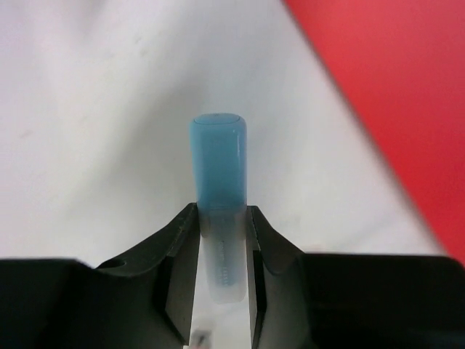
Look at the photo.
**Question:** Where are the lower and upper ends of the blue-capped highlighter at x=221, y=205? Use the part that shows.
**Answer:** x=228, y=302 and x=216, y=113

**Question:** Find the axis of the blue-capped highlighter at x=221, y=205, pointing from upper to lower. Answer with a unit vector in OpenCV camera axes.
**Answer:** (0.03, 0.86, 0.51)

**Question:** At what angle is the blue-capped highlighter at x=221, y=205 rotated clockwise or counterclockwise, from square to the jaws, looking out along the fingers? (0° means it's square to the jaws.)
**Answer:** 1 deg CCW

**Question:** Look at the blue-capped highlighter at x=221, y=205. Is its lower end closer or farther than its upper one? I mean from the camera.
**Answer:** Farther

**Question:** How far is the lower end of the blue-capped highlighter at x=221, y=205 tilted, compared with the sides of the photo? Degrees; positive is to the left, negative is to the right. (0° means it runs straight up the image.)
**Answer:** -4

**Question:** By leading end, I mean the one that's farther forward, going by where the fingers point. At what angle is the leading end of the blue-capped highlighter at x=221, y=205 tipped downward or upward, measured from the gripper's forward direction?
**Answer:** 71 deg up

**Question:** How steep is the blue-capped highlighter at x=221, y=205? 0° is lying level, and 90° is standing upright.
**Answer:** 5 deg

